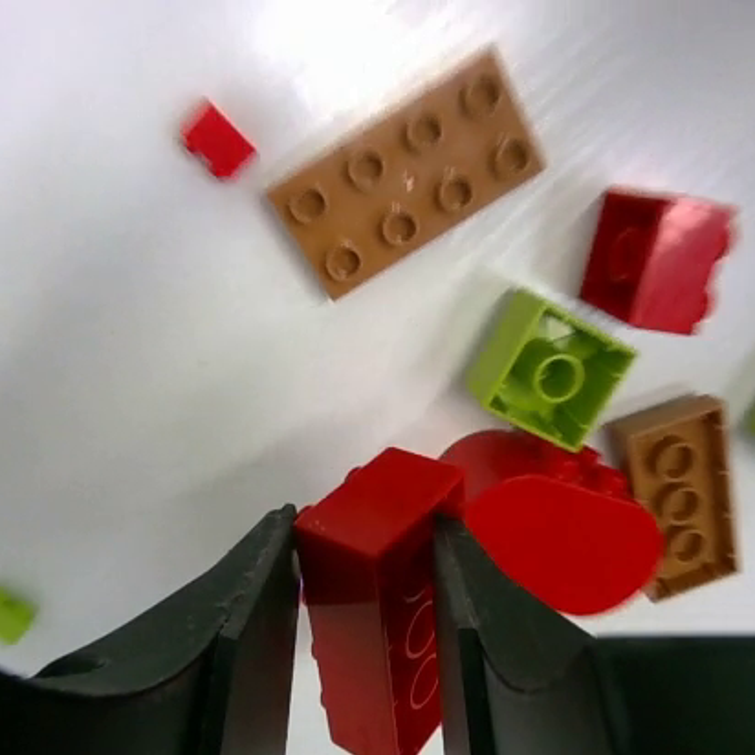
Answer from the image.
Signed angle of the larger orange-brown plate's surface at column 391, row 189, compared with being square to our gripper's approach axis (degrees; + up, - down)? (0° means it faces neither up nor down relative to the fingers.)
26
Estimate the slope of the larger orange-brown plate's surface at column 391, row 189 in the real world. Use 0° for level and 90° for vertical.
1 deg
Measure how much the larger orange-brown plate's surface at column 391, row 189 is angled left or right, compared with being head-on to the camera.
right by 9 deg
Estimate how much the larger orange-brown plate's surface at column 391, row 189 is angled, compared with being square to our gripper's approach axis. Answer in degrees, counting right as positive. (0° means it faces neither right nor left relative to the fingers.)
10
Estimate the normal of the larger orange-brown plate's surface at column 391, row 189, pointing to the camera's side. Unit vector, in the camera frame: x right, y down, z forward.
[0.14, 0.31, -0.94]
